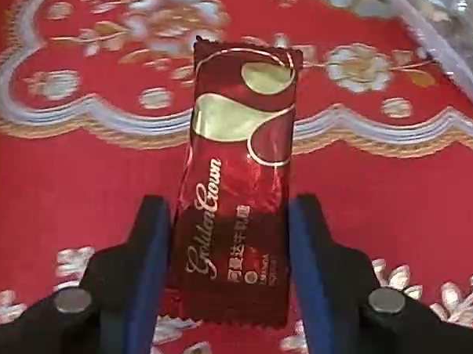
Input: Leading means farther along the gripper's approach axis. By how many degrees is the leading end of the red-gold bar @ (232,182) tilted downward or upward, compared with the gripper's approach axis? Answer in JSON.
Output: {"direction": "up", "degrees": 45}
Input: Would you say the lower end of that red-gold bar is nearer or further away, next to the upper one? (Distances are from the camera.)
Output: nearer
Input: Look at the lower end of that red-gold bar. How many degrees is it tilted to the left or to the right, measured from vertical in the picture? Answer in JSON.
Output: {"direction": "left", "degrees": 6}
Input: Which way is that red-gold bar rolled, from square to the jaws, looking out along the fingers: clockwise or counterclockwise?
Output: CW
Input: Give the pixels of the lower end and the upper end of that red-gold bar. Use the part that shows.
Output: (217,322) and (246,42)
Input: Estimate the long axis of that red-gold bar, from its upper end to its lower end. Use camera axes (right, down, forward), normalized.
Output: (-0.09, 0.94, -0.32)
